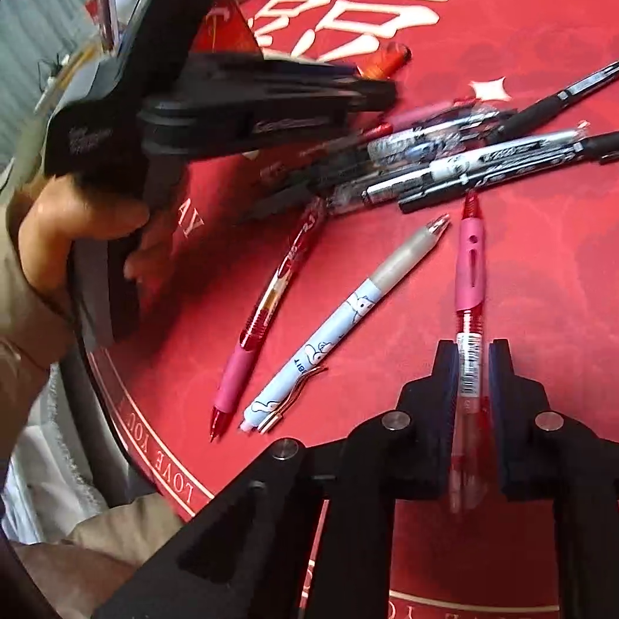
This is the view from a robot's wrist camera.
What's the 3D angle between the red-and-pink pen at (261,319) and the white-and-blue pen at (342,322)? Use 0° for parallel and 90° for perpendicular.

19°

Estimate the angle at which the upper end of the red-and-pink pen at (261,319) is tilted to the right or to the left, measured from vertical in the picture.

26° right

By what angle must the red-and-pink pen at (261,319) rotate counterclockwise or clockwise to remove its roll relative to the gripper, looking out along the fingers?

turn it 27° CCW

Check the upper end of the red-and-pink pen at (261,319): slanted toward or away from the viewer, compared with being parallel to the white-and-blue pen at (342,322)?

away

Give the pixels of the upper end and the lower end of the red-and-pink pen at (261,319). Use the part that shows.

(326,202) and (212,441)

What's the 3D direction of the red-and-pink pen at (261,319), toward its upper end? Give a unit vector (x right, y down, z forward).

(0.47, -0.88, 0.01)

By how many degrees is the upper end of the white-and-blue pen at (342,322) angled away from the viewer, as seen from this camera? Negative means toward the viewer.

-9

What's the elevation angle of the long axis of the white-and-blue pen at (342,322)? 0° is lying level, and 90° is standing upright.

1°

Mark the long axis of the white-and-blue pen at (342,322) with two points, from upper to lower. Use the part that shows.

(447,215) and (243,431)

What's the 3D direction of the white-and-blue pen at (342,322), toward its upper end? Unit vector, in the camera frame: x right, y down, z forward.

(0.68, -0.71, -0.17)

